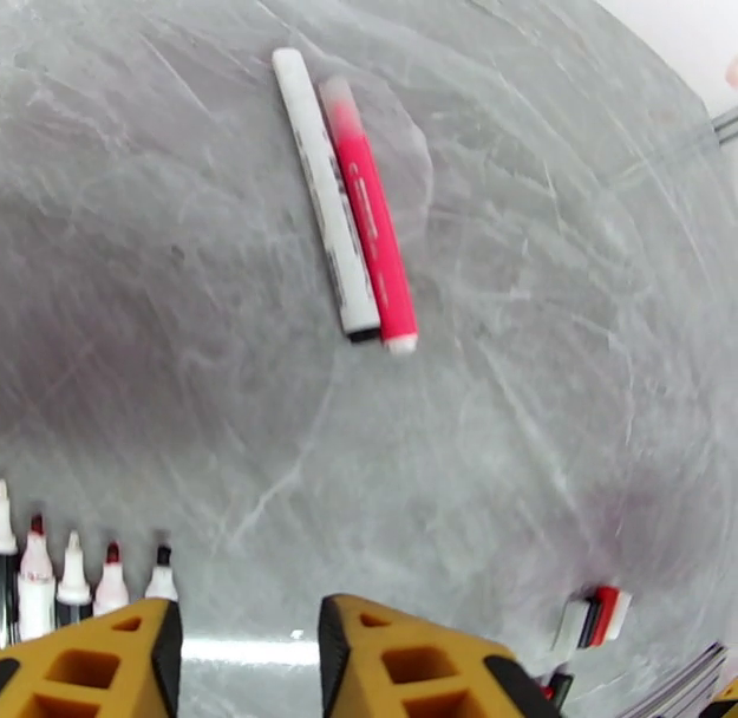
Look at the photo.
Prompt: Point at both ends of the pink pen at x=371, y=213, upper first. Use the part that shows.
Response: x=330, y=78 and x=404, y=353

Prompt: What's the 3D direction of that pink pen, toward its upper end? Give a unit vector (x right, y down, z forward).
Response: [-0.20, -0.98, 0.04]

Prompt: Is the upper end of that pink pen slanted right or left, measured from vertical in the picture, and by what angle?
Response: 15° left.

